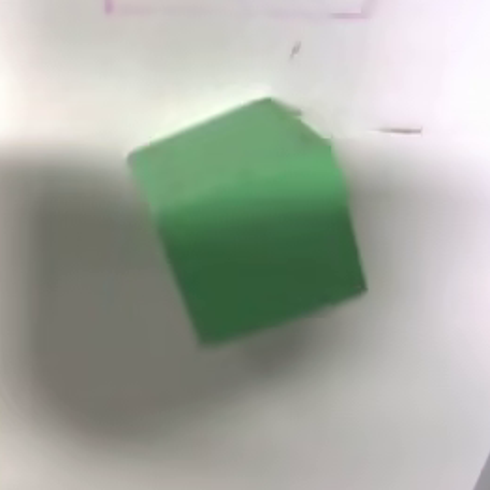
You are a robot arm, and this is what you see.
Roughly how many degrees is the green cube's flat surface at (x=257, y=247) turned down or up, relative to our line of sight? 22 deg down
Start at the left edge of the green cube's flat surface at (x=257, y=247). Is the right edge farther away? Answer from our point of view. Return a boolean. True
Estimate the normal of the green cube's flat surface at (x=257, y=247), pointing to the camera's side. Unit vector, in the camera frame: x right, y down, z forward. (0.27, 0.35, -0.90)
